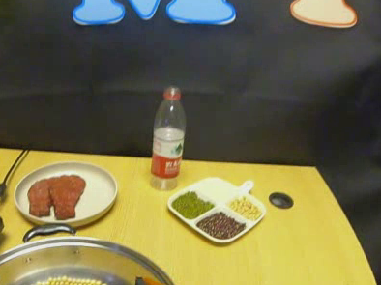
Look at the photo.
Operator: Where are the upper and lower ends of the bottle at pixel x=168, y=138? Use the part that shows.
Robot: x=172, y=86 and x=162, y=190
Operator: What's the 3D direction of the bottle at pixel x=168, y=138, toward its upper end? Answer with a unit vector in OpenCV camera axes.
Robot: x=0.11, y=-0.95, z=-0.30
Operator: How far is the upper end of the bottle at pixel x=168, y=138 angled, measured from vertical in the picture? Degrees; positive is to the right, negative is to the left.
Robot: 5
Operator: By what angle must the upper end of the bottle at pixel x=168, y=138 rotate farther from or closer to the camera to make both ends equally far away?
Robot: turn it farther from the camera by 17°
